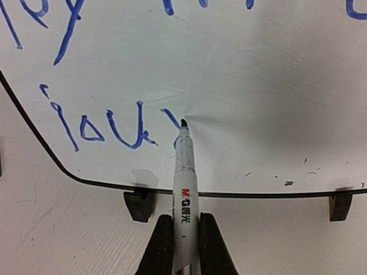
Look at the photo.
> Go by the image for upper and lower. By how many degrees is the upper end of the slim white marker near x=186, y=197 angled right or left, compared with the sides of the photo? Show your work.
Ends: upper x=184, y=120; lower x=187, y=274
Result: Left by 1 degree
